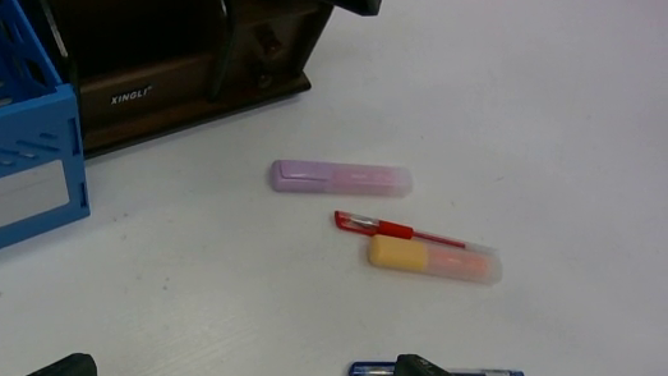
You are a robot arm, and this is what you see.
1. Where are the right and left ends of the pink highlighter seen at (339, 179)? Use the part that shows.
(412, 184) and (269, 174)
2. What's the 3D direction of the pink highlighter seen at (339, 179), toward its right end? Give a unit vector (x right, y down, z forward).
[0.89, 0.06, 0.46]
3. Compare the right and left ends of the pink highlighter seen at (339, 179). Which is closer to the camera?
the left end
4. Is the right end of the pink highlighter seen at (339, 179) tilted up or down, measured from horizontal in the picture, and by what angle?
down by 4°
